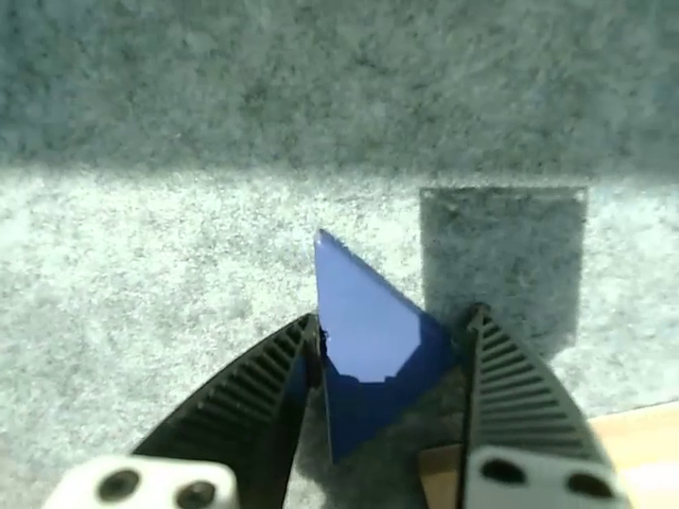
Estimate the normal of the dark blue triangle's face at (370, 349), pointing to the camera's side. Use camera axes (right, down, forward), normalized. x=-0.01, y=0.31, z=-0.95
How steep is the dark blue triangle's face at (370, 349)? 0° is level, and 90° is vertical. 5°
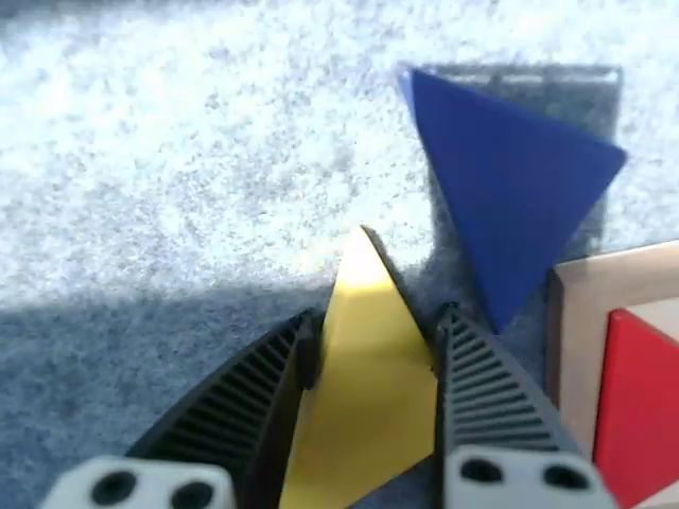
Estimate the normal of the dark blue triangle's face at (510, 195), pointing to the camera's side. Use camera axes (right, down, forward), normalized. x=0.00, y=0.47, z=-0.88
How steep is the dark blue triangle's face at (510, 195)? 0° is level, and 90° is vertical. 4°
